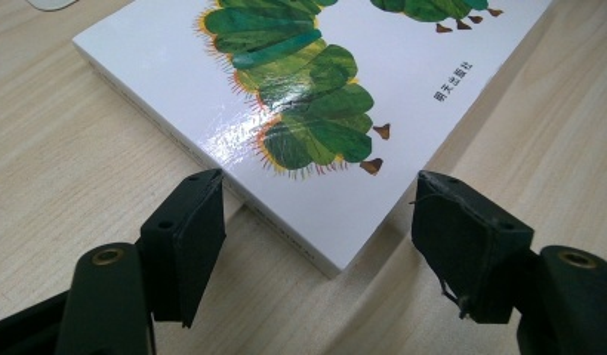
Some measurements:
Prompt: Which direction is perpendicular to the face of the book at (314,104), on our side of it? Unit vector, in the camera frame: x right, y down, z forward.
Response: [0.09, -0.42, -0.91]

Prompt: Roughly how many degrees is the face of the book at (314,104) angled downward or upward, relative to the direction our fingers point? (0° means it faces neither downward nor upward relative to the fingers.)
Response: upward by 42°

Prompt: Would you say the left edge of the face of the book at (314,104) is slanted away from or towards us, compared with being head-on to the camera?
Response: towards us

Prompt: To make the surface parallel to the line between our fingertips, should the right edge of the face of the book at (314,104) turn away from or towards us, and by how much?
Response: turn it towards us by 3°

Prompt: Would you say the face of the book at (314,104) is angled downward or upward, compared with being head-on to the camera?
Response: upward

